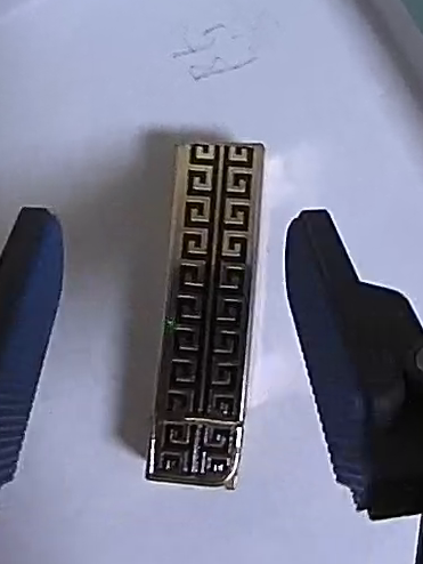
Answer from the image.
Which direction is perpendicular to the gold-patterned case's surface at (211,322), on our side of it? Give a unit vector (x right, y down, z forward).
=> x=-0.04, y=-0.04, z=-1.00
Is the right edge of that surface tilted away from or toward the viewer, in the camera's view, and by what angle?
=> 2 deg toward.
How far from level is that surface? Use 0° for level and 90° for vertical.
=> 2 deg.
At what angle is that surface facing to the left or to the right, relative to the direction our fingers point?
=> 8 deg left.
